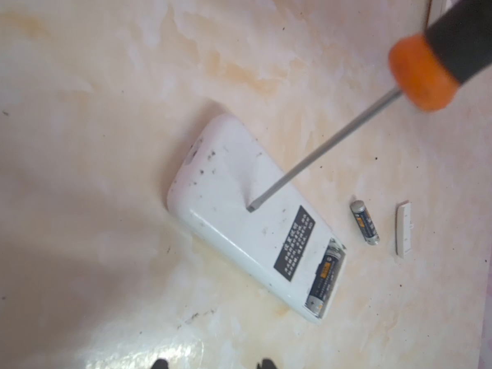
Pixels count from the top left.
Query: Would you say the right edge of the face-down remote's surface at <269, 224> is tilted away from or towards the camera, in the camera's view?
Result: away
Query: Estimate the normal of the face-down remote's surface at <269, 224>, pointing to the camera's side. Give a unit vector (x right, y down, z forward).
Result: (0.66, -0.05, -0.75)
